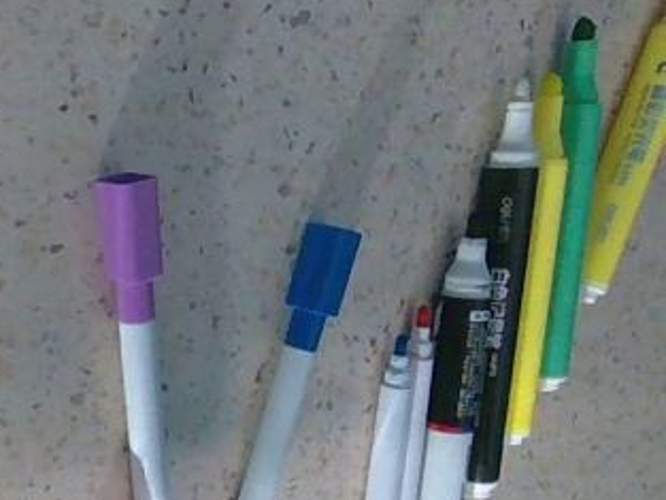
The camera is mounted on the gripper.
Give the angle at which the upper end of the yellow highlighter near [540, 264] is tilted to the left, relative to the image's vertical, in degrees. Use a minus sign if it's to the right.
-6
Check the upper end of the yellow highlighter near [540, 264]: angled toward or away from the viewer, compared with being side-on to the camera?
toward
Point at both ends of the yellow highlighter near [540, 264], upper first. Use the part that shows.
[561, 74] and [520, 444]
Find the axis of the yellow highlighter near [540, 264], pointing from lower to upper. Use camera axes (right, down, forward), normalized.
x=0.02, y=-0.99, z=-0.16
